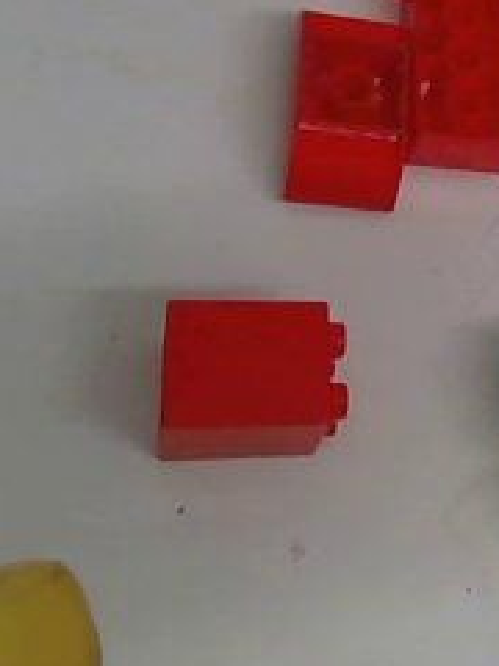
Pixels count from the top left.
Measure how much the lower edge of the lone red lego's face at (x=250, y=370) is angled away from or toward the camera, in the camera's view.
15° toward.

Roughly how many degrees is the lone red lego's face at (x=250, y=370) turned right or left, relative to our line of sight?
5° right.

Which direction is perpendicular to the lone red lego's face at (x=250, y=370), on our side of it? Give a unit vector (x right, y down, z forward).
x=0.08, y=-0.29, z=-0.95

